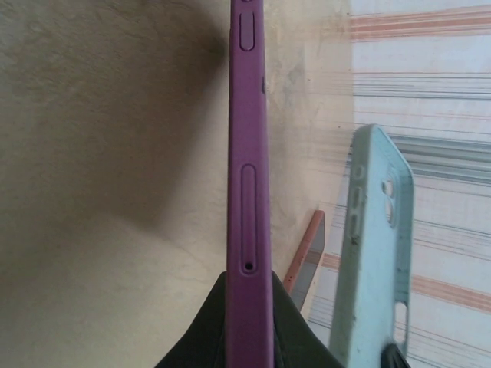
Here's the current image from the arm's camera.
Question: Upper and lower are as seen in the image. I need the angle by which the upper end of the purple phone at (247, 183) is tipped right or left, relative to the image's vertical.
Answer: 1° left

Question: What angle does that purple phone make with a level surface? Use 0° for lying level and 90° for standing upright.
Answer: 17°

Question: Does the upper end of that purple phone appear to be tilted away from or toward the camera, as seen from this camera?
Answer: away from the camera

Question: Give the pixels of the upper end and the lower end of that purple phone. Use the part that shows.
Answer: (245, 0) and (250, 367)

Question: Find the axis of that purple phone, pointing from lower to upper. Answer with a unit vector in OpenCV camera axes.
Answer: (-0.01, -0.96, 0.29)

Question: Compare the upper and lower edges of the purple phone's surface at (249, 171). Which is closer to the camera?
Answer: the lower edge

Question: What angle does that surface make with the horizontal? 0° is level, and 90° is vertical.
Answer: 65°

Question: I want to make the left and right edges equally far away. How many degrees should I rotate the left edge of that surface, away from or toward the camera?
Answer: turn it 5° away from the camera

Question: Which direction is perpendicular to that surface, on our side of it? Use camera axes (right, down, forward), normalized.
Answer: (0.08, -0.29, -0.95)

